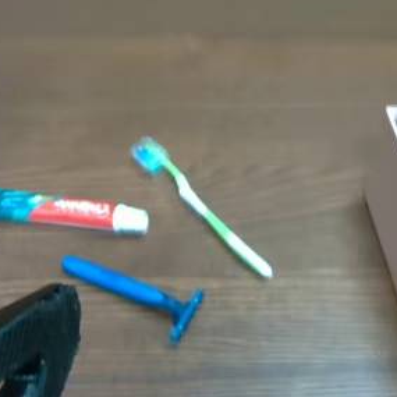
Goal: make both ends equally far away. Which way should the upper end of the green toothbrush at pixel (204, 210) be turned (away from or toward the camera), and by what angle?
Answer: turn it 36 degrees toward the camera
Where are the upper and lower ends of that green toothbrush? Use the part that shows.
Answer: (139, 141) and (269, 279)
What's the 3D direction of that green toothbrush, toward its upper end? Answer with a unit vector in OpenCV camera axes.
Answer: x=-0.55, y=-0.59, z=0.59
